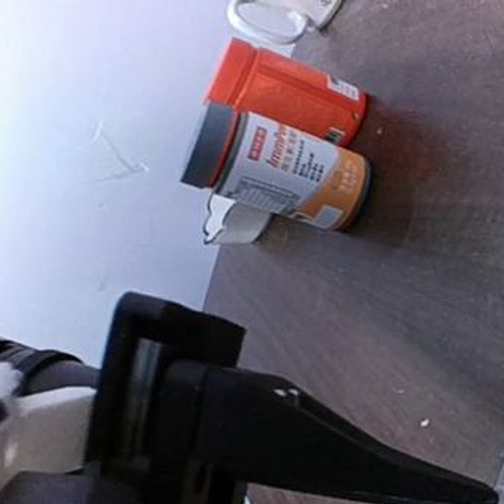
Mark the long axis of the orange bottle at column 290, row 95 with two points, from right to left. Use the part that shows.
column 361, row 122 and column 218, row 70

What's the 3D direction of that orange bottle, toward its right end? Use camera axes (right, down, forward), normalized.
[0.94, 0.23, 0.25]

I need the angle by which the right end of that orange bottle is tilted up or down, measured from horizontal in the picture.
Down by 20°

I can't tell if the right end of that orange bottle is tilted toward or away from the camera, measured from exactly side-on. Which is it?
Away from the camera

